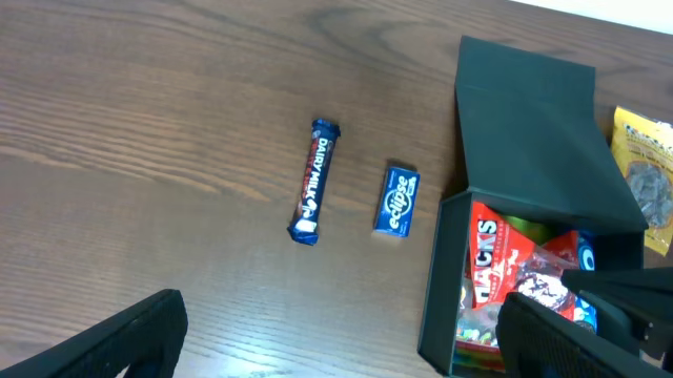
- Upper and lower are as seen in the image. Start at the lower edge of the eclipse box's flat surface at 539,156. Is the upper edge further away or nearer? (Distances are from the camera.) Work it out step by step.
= Normal (right, down, forward): [0.16, -0.59, -0.79]
Result: further away
